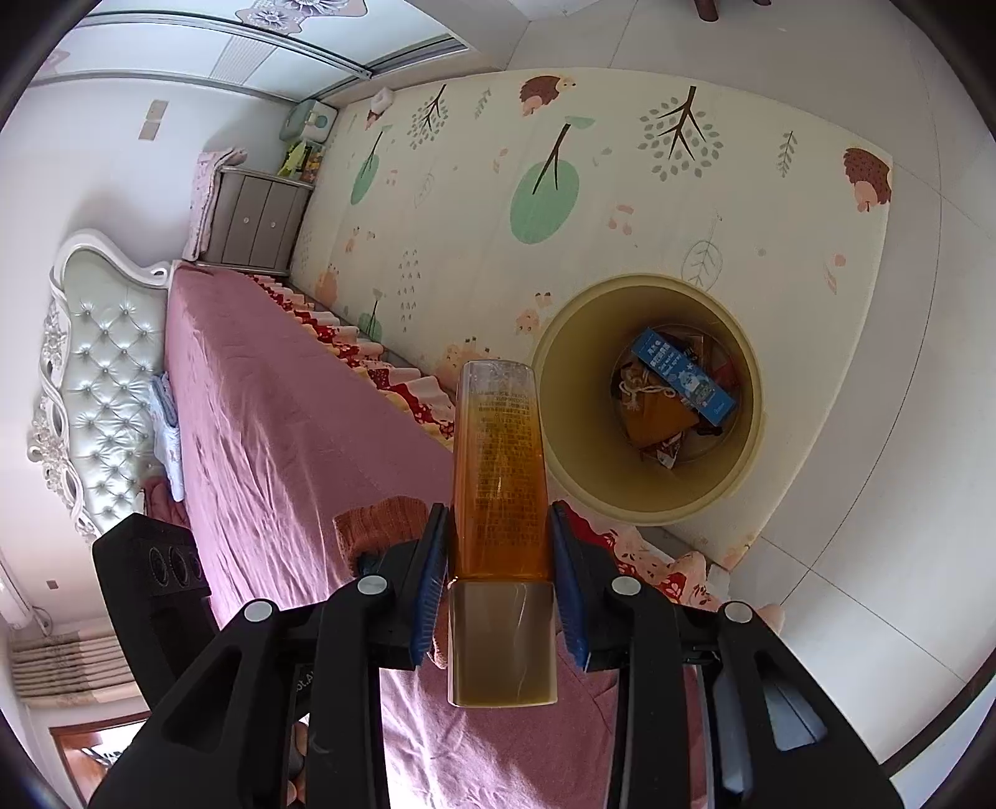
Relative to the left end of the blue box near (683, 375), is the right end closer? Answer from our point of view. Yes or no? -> Yes.
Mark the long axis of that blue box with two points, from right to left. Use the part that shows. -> (727, 415) and (638, 337)
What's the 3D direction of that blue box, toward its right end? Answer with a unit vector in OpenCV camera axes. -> (0.56, 0.65, -0.51)
